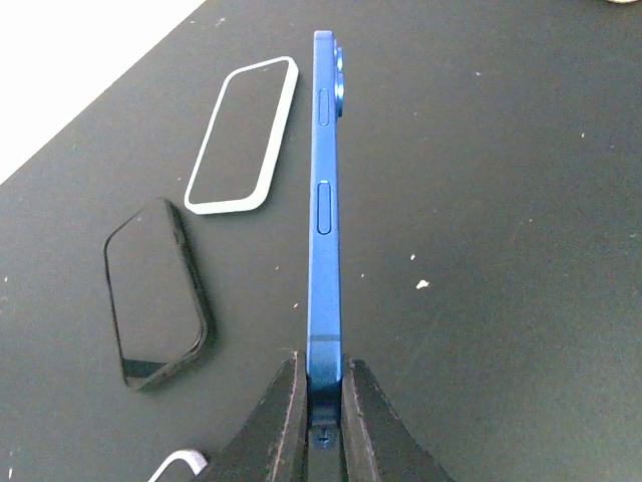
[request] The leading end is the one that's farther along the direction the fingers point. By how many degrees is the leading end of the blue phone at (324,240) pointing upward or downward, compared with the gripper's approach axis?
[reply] up by 34°
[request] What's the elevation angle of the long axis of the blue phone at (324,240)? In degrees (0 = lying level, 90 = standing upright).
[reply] 4°
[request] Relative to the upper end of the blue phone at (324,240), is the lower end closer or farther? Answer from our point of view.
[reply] closer
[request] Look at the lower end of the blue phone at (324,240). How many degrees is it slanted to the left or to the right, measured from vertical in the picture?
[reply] left by 1°
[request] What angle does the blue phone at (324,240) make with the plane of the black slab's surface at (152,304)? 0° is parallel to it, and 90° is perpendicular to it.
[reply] 5°
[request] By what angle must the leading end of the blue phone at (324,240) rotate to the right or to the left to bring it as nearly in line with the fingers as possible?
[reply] turn it left by 1°
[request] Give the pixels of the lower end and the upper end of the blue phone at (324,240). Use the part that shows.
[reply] (321,447) and (328,31)
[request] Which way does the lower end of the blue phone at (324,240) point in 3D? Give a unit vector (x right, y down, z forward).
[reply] x=-0.02, y=0.85, z=-0.52
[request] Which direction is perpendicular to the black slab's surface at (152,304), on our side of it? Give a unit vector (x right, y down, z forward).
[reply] x=-0.42, y=-0.40, z=-0.82
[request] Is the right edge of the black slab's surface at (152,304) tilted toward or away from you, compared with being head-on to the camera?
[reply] toward
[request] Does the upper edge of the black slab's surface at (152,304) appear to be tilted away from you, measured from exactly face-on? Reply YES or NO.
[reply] YES
